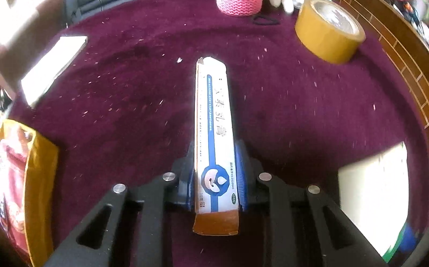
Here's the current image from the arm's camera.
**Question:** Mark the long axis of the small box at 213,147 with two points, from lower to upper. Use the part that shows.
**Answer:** 221,235 and 207,57

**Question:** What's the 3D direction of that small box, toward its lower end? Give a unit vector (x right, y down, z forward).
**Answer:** x=0.07, y=0.90, z=-0.44

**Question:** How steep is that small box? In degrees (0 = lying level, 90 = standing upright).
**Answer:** 4°

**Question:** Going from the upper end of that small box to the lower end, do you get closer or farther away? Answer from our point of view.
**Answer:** closer

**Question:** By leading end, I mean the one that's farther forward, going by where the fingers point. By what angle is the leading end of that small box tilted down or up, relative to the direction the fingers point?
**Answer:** up by 38°

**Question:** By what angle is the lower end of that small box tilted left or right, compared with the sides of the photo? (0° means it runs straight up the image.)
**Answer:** right by 4°

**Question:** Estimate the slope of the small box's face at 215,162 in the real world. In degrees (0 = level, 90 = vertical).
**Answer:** 15°

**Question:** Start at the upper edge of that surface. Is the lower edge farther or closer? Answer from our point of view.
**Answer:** closer

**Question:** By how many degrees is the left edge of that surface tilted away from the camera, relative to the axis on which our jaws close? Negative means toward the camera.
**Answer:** -11

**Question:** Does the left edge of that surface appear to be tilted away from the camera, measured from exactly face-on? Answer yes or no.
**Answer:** no

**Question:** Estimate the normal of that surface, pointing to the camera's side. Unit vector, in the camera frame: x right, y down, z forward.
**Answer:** x=0.21, y=-0.45, z=-0.87

